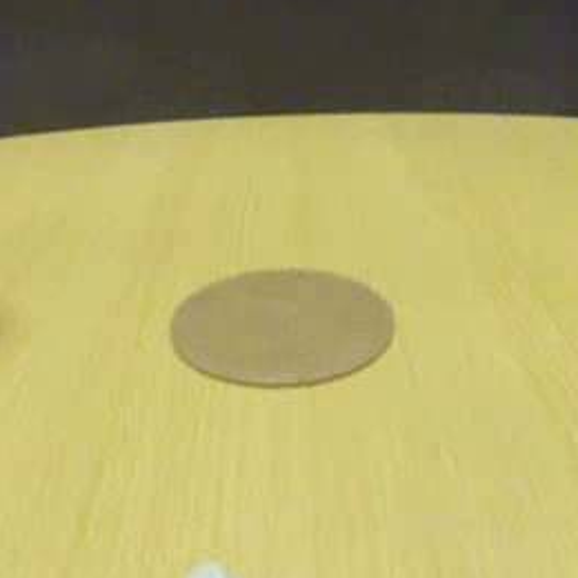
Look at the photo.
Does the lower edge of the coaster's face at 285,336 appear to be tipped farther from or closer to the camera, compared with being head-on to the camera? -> closer to the camera
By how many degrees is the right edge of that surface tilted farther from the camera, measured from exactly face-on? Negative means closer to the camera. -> -5
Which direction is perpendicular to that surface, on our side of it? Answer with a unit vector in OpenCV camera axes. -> x=-0.04, y=-0.88, z=-0.48
